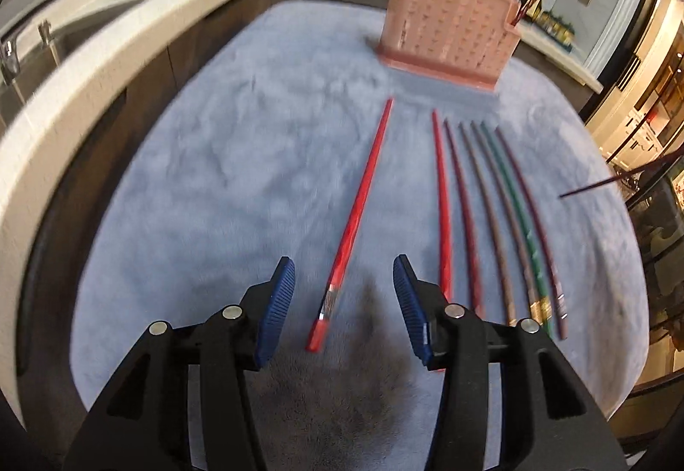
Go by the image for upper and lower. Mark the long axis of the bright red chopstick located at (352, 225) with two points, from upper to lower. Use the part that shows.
(390, 97) and (311, 351)
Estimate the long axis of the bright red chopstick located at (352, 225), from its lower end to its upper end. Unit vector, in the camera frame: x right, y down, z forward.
[0.28, -0.86, 0.43]
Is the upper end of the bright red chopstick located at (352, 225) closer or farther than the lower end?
farther
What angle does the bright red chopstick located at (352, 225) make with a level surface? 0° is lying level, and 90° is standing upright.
0 degrees
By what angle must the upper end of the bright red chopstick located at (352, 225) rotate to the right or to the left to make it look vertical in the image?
turn it left by 17 degrees
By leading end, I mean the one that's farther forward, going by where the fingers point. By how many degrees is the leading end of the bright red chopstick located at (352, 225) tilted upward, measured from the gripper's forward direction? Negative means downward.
39
